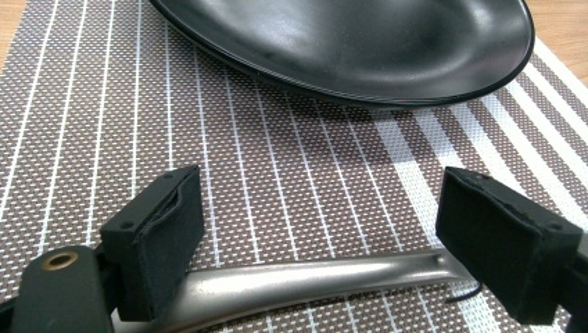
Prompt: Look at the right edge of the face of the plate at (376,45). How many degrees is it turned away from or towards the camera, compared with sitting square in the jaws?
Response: Away by 5°

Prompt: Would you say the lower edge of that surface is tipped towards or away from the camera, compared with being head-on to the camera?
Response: Towards

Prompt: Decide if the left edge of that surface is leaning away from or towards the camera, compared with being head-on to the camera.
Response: Towards

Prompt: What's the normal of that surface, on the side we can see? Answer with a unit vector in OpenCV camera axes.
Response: [0.09, -0.54, -0.84]

